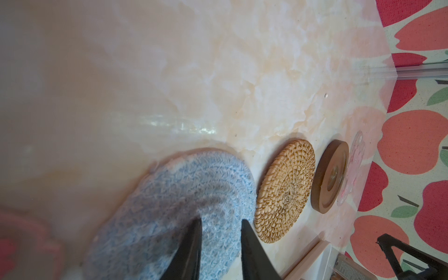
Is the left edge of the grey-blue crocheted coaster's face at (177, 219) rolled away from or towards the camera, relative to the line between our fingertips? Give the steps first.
Normal (right, down, forward): [0.61, 0.17, -0.78]
Line between the fingertips: [1.00, 0.00, 0.01]
Result: towards the camera
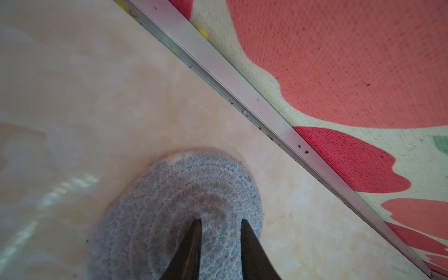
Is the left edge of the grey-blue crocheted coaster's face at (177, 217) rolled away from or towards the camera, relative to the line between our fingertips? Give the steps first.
Normal (right, down, forward): [0.49, -0.05, -0.87]
Line between the fingertips: [1.00, 0.00, 0.01]
Result: towards the camera
